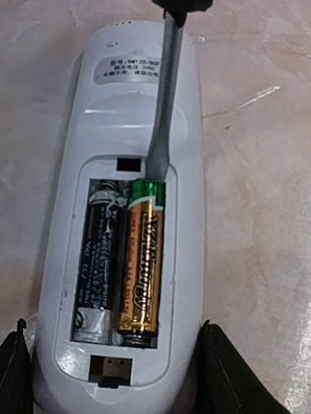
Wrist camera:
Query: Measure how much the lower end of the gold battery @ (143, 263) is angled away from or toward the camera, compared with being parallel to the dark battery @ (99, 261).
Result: away by 1 degree
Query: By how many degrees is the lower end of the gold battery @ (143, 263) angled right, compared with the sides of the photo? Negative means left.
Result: -4
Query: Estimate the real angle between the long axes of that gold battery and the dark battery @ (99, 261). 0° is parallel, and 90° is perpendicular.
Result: 1 degree
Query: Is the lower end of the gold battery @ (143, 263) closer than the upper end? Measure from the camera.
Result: yes
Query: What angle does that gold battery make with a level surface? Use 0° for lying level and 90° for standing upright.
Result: 1 degree
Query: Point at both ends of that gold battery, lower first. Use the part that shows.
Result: (136, 345) and (149, 181)
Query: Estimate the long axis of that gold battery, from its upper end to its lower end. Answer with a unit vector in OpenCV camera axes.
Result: [-0.05, 0.93, -0.36]
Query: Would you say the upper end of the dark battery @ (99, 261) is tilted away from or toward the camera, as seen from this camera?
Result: away
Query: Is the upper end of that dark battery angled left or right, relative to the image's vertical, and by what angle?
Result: right by 5 degrees
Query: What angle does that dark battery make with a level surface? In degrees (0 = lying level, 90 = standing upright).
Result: 0 degrees
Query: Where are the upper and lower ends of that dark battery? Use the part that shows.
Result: (107, 180) and (91, 343)
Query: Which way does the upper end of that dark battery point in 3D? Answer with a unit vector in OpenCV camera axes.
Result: [0.03, -0.93, 0.37]
